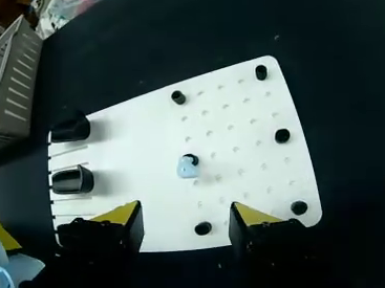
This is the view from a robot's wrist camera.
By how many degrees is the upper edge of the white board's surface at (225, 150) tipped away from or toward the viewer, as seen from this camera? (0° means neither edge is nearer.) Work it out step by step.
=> Normal (right, down, forward): (-0.29, -0.16, -0.94)
Result: away by 8°
